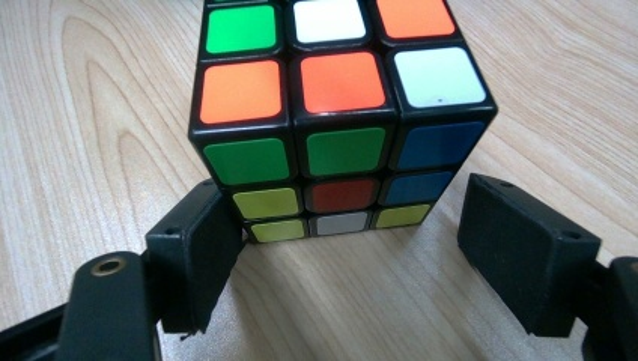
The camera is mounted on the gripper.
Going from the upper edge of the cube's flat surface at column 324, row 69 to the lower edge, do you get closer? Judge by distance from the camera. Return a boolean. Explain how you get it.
Normal (right, down, forward): x=-0.03, y=-0.42, z=-0.91
Result: true

